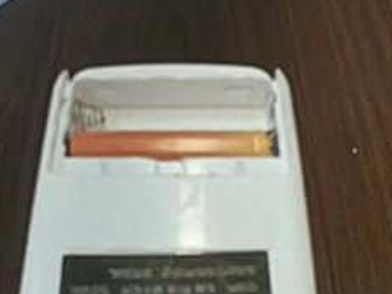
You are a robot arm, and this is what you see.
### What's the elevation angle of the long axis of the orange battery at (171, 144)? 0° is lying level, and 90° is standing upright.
32°

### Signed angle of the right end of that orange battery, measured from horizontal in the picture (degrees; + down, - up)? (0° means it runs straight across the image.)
0

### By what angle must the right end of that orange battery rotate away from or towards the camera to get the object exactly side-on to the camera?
0°

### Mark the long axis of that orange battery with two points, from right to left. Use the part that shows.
(272, 145) and (70, 144)

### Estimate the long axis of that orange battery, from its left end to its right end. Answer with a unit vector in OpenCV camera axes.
[1.00, 0.00, 0.04]

